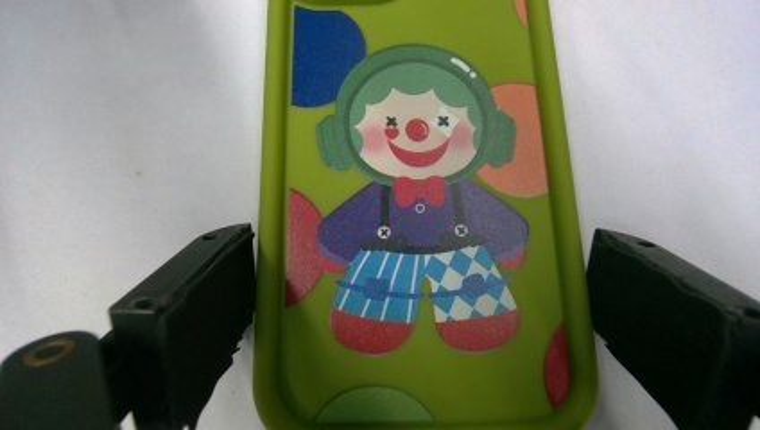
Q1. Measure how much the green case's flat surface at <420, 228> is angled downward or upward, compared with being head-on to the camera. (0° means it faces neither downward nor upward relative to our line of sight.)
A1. up by 11 deg

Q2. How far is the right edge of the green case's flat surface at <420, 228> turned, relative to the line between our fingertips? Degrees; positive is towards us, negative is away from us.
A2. 0

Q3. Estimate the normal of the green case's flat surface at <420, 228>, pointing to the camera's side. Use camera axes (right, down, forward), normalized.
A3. x=0.00, y=-0.22, z=-0.98

